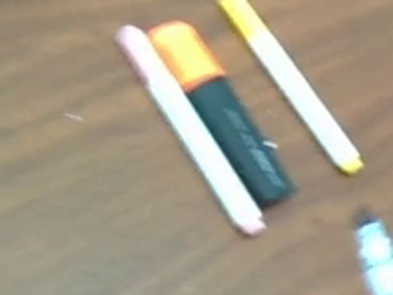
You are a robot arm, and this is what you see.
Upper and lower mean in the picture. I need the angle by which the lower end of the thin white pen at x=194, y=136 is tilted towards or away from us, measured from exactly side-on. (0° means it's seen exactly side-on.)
20 deg towards
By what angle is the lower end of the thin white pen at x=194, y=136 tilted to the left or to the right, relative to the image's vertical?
33 deg right
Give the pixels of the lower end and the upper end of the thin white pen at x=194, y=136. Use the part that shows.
x=257, y=233 and x=123, y=27
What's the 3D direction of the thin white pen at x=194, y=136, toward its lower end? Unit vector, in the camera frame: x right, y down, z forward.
(0.51, 0.80, -0.32)
